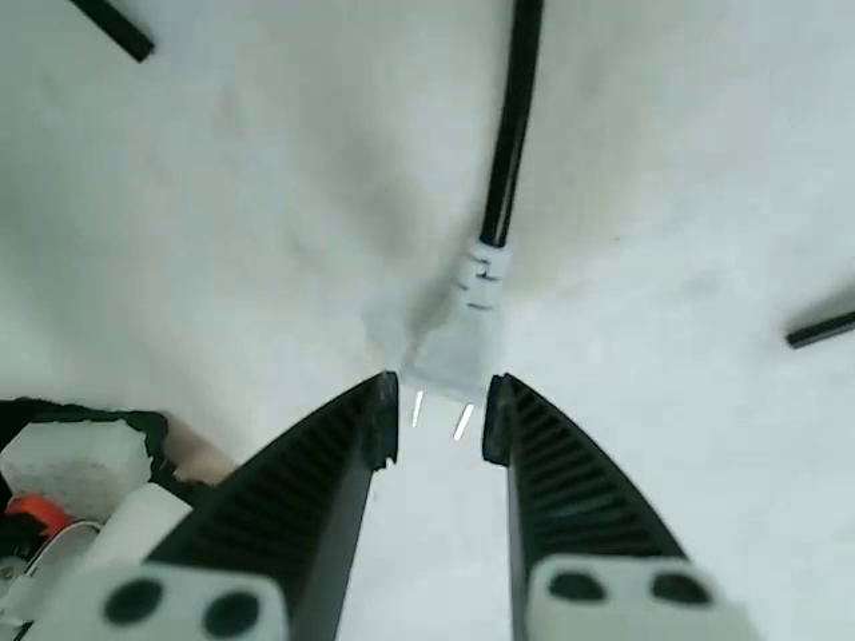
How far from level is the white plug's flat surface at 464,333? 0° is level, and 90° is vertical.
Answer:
4°.
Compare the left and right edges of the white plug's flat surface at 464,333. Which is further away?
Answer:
Left.
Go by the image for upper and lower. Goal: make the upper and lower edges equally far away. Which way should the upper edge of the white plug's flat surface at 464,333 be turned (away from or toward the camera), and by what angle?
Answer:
Turn it 36° away from the camera.
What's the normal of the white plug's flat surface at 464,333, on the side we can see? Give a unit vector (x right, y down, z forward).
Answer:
[-0.27, 0.56, -0.79]
